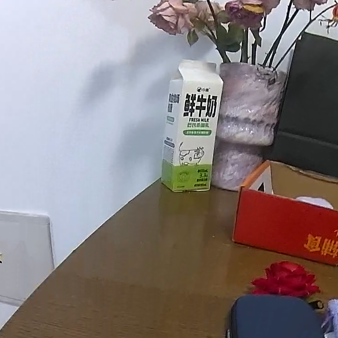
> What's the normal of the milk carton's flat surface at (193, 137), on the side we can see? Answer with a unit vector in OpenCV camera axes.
[0.31, 0.23, -0.92]
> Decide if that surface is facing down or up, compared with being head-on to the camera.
Down.
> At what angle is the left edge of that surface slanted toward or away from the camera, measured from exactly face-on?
Toward by 22°.
